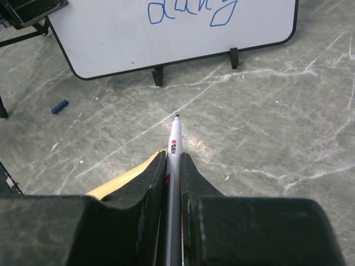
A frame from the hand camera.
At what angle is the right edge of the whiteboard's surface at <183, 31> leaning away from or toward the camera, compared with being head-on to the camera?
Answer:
4 degrees toward.
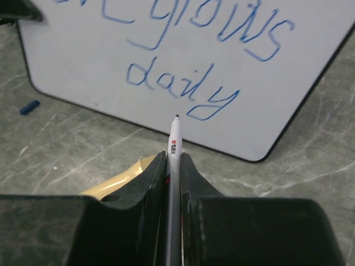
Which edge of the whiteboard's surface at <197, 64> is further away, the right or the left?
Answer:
Left.
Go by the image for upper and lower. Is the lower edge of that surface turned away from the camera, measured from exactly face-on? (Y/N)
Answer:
Y
